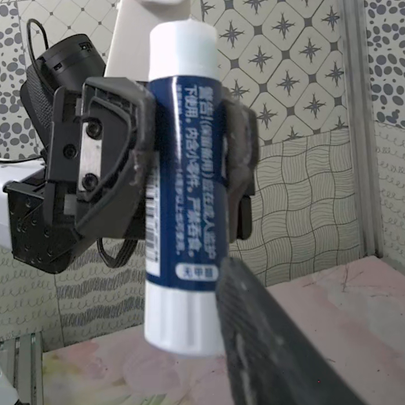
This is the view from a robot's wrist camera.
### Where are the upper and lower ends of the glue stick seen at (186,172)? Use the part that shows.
(190,19) and (182,355)

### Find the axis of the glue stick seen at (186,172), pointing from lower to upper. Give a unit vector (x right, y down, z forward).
[0.05, -1.00, 0.00]

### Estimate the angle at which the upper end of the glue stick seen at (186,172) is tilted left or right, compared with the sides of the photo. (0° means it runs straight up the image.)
right by 1°

